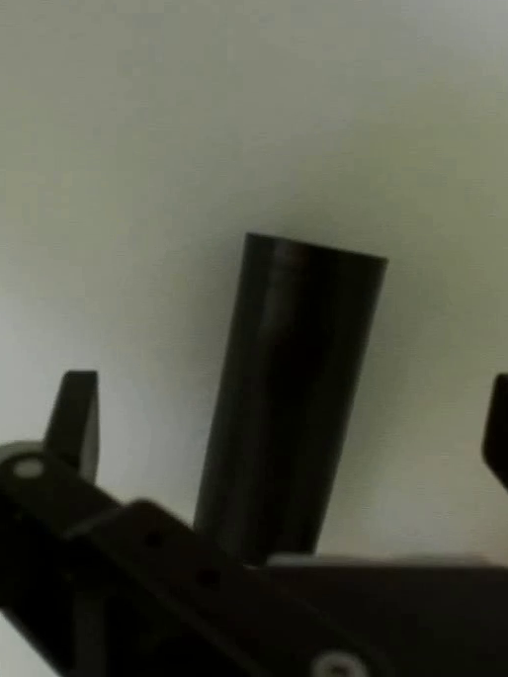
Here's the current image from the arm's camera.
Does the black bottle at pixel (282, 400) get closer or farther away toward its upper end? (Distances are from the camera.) closer
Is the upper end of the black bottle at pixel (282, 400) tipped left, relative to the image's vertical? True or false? false
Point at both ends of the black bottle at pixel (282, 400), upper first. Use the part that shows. (312, 243) and (252, 562)
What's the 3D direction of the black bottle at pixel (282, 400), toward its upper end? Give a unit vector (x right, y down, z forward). (0.17, -0.96, -0.21)
